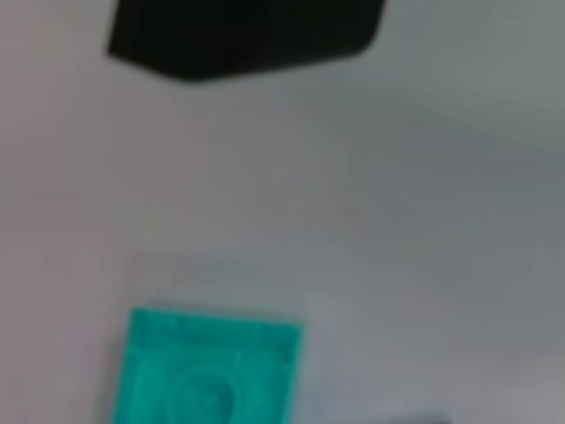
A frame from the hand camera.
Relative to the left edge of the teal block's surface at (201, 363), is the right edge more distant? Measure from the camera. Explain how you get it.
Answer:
Normal (right, down, forward): [-0.13, -0.05, -0.99]
Result: No.
